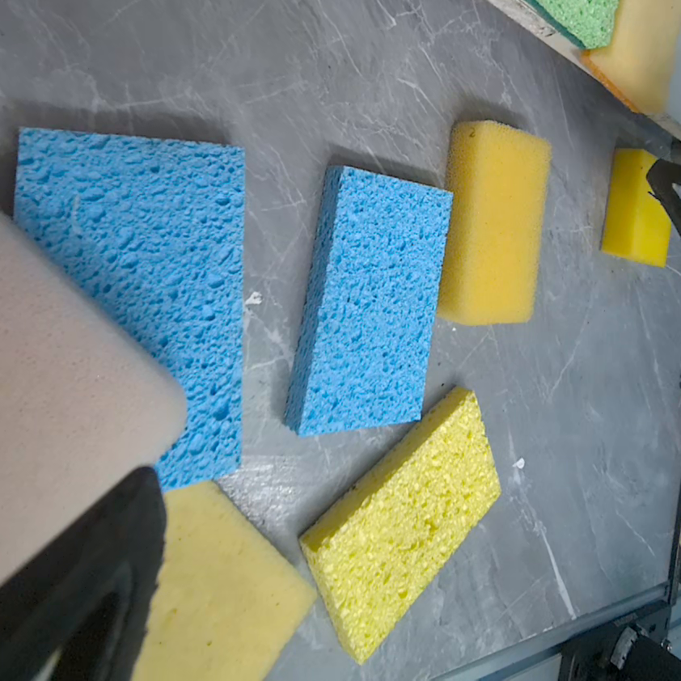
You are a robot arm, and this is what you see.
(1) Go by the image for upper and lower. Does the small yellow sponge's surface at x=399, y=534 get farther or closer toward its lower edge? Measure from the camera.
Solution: farther
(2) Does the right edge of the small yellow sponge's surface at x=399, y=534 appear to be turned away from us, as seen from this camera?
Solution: yes
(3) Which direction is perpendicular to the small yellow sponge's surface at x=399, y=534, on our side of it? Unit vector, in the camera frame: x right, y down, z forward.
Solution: x=0.56, y=0.24, z=-0.79
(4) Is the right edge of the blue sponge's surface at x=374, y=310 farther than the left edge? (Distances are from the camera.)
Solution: yes
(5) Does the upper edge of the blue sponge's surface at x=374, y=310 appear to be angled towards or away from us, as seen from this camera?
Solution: towards
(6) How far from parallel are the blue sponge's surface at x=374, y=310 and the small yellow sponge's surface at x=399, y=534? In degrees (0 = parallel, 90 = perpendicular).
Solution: 0 degrees
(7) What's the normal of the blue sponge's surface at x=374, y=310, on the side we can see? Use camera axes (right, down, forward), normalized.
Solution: x=0.55, y=0.25, z=-0.79
